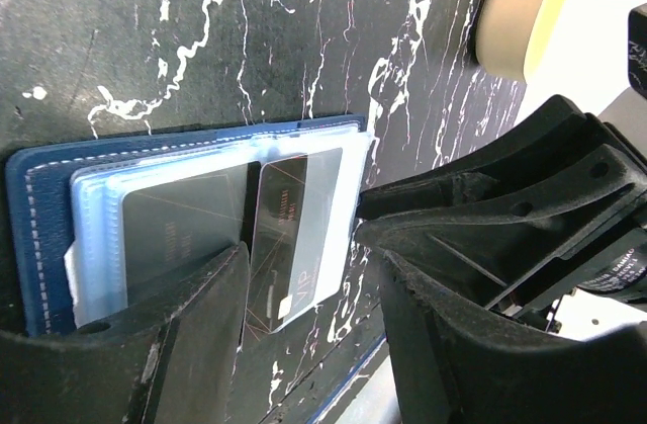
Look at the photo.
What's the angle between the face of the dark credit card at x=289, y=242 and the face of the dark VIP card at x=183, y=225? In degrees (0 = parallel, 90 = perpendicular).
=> 2°.
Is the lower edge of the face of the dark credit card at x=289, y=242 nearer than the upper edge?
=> No.
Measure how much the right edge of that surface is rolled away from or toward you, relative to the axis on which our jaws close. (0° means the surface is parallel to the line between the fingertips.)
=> Away from me by 50°.
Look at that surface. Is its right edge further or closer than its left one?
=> Further.
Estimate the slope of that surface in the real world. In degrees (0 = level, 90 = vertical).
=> 4°.
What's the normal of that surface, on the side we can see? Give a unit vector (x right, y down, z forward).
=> x=0.77, y=0.37, z=-0.52
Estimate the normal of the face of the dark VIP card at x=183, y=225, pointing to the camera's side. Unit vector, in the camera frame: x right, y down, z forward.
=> x=0.79, y=0.34, z=-0.51
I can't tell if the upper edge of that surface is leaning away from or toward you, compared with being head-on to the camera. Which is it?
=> Toward me.
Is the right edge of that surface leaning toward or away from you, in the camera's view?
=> Away from me.
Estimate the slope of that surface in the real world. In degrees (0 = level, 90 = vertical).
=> 3°.
